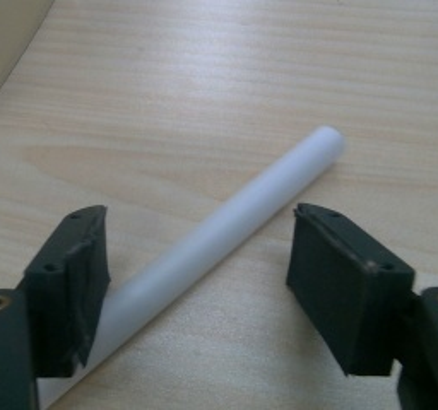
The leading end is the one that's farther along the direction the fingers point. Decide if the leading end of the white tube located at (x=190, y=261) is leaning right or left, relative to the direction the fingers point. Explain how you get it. Ends: right (x=335, y=129); left (x=37, y=399)
Axis, left to right (right, down, forward): (0.69, -0.61, 0.39)
Fingers: (-0.14, -0.31, 0.94)
Result: Right.
